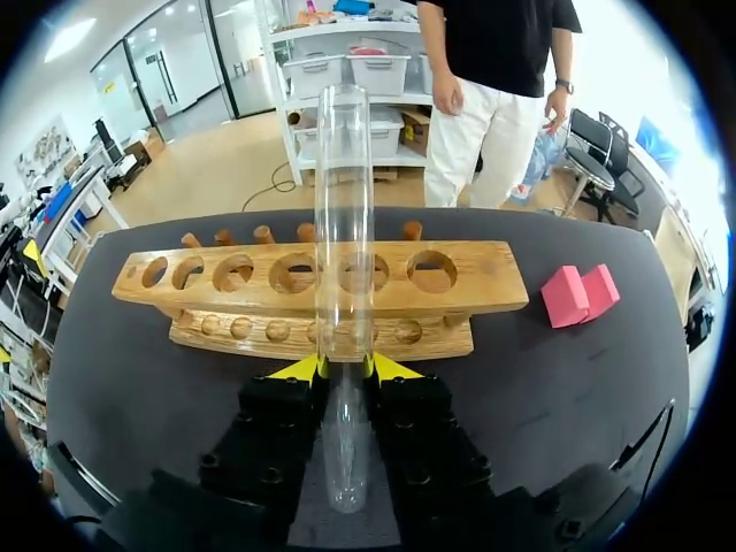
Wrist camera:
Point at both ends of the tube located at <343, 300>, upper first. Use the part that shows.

<344, 85> and <348, 512>

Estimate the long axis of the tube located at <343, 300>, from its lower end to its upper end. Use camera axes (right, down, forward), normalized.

x=-0.01, y=-1.00, z=0.04

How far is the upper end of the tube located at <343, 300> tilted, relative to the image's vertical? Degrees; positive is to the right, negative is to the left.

-1

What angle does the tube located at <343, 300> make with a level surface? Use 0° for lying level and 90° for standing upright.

30°.

